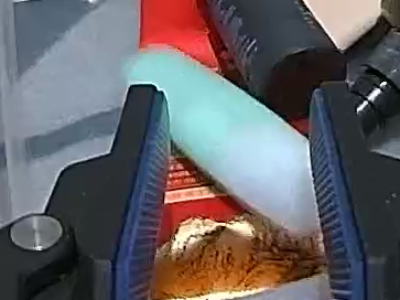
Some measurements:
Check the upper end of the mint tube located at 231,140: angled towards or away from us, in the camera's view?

Away.

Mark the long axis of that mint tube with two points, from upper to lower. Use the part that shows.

143,44 and 322,233

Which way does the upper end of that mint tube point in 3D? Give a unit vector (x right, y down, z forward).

(-0.52, -0.60, 0.60)

